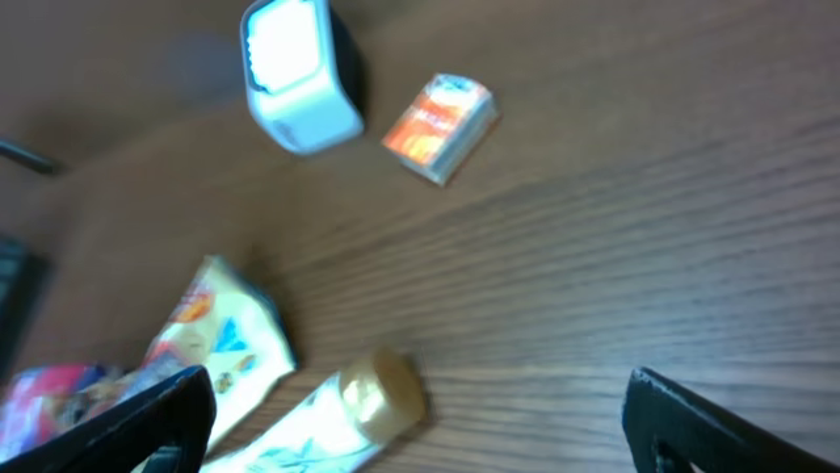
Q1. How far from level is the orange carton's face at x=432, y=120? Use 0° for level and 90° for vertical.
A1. 4°.

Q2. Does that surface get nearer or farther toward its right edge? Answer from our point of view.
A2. Nearer.

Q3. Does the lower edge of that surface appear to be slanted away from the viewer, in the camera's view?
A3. No.

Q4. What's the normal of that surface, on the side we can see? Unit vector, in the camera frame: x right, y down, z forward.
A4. x=-0.49, y=-0.34, z=-0.80

